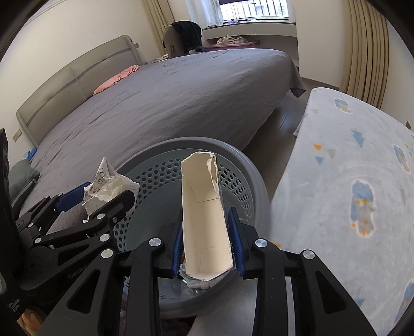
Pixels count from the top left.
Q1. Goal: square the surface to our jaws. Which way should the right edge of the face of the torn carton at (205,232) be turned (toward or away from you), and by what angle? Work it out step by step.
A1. Normal (right, down, forward): x=-0.10, y=-0.63, z=-0.77
Line between the fingertips: x=1.00, y=0.00, z=-0.01
Result: Turn it away from me by 6°

